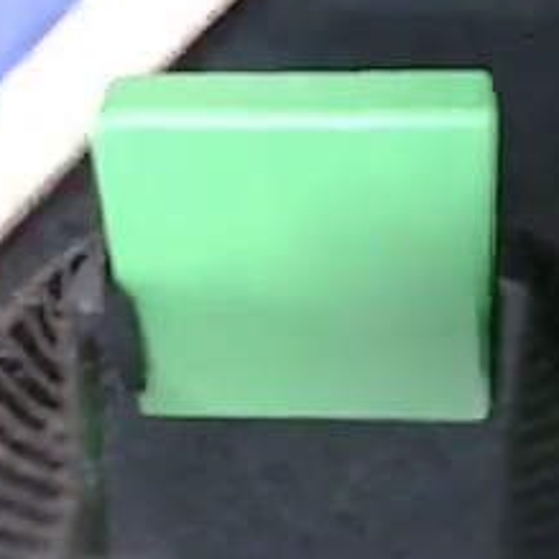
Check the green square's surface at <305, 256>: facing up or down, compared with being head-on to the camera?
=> Down.
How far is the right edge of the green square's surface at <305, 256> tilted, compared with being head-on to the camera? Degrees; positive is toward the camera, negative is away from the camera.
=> 6
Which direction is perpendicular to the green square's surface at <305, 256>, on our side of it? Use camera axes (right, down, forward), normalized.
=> x=-0.11, y=0.59, z=-0.80
